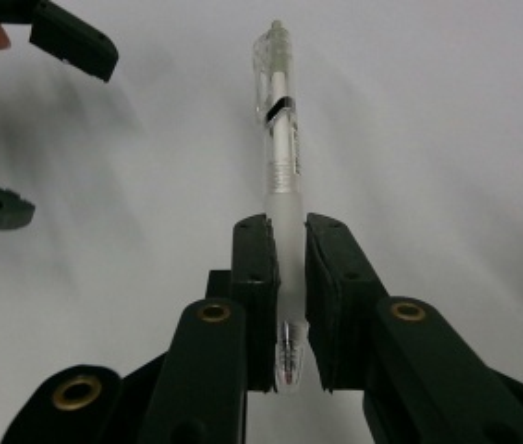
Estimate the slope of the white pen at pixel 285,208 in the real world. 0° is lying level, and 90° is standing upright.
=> 2°
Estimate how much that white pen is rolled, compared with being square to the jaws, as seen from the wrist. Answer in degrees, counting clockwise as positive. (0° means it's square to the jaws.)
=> -2
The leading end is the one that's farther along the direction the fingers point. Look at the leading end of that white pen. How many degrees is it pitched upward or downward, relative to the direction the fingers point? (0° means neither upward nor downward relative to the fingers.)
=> 46° upward
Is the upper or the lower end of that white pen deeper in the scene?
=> the upper end
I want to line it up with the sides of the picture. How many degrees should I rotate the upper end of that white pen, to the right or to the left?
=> turn it 4° to the right
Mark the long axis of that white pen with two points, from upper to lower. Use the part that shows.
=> 271,21 and 298,391
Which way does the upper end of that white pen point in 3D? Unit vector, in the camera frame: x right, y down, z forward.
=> [-0.04, -0.89, 0.46]
